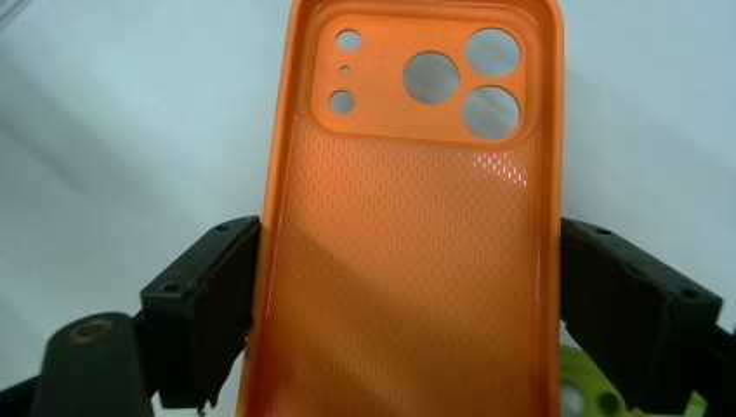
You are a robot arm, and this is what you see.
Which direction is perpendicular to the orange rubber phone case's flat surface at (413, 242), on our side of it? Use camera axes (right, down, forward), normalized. [-0.02, -0.16, -0.99]
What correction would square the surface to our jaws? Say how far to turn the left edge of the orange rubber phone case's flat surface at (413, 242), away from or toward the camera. Turn it toward the camera by 2°.
